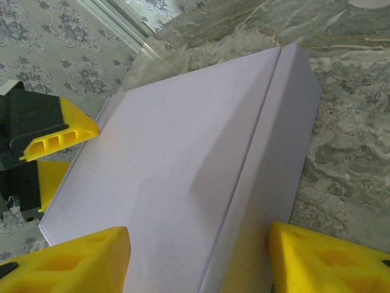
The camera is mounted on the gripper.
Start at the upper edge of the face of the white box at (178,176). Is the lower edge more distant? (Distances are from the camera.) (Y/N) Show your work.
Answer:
Normal (right, down, forward): [-0.64, -0.45, -0.62]
Result: N
